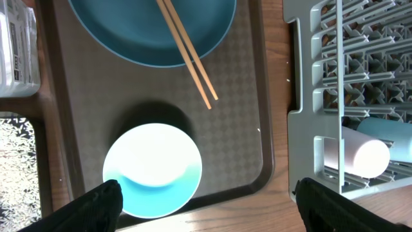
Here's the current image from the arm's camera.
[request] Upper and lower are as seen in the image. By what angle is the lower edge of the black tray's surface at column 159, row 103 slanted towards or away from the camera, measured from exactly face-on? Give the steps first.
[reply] Normal (right, down, forward): [0.28, 0.05, -0.96]
Result: 0 degrees.
